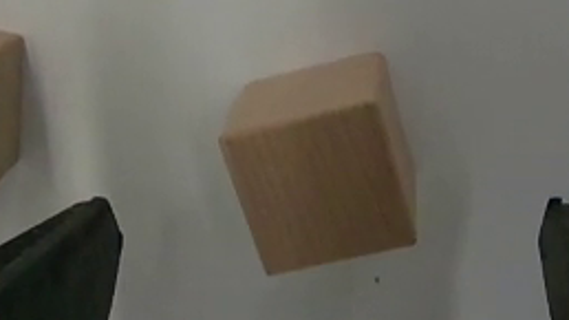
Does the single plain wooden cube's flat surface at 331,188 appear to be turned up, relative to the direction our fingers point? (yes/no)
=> yes
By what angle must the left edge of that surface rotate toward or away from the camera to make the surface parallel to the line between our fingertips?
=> turn it toward the camera by 5°
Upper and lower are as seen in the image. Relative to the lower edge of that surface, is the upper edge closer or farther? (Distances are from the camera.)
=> closer
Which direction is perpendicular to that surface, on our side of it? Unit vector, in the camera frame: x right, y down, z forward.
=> x=-0.16, y=0.42, z=-0.89
